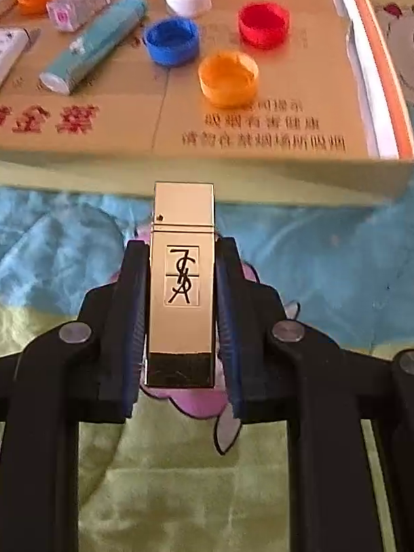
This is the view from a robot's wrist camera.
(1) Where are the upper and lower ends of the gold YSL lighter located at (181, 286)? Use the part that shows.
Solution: (186, 183) and (175, 388)
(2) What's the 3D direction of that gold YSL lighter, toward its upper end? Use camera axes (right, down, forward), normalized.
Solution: (0.03, -0.98, 0.20)
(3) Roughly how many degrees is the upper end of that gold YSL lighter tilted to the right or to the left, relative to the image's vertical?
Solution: right by 3°
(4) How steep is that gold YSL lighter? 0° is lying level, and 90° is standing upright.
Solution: 10°
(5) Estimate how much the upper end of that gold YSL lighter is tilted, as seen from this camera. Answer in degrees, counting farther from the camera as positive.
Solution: 11
